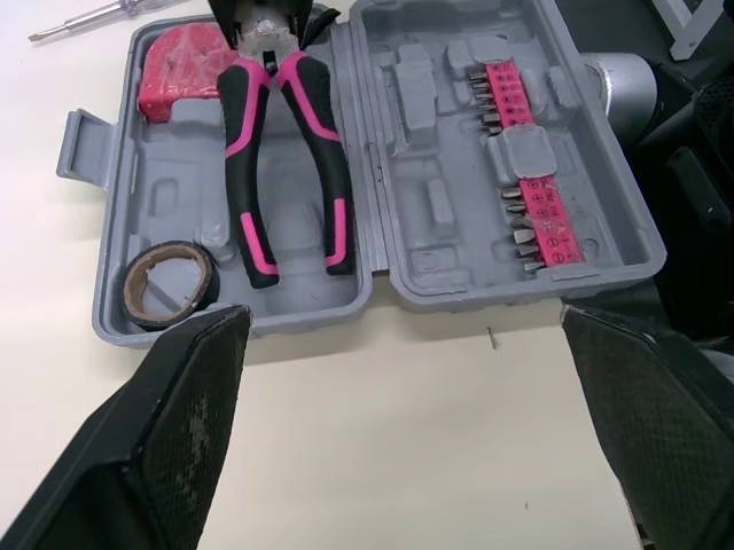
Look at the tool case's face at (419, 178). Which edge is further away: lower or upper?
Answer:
The upper edge
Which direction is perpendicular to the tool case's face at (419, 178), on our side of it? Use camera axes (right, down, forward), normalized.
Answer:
[-0.04, -0.38, -0.92]
